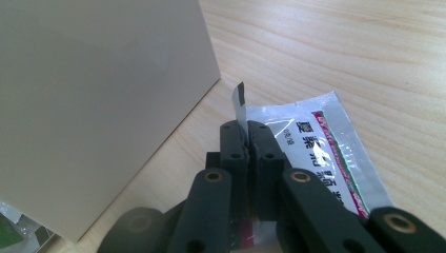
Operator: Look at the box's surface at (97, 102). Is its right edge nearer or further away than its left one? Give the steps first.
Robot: Normal (right, down, forward): x=0.79, y=0.42, z=-0.45
Result: further away
